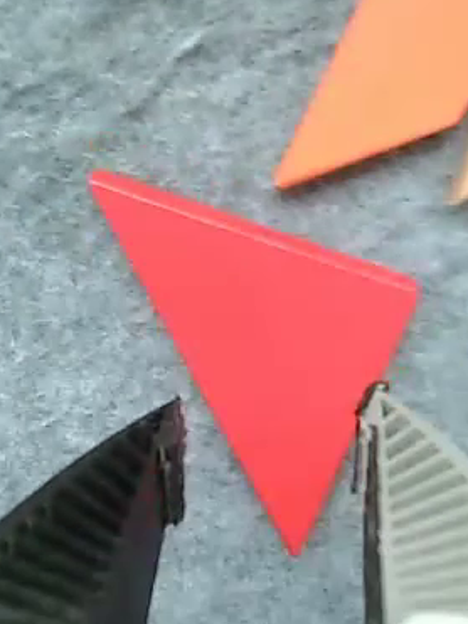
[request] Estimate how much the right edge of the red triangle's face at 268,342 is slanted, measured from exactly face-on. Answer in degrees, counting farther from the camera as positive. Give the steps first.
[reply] Normal (right, down, forward): (-0.11, 0.37, -0.92)
Result: -4
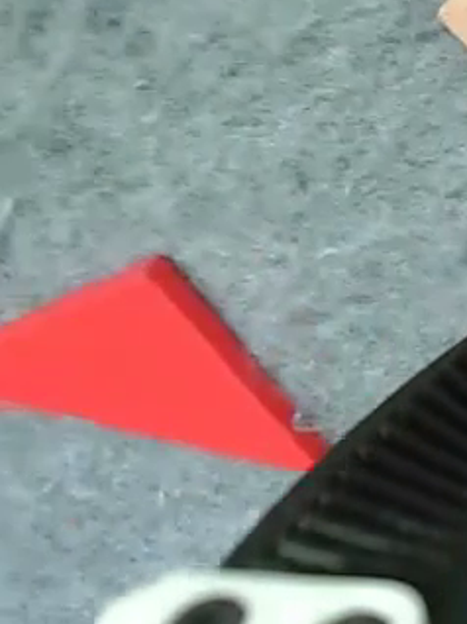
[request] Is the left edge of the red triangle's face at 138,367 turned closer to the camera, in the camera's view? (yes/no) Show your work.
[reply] Normal (right, down, forward): (-0.35, 0.59, -0.73)
Result: no
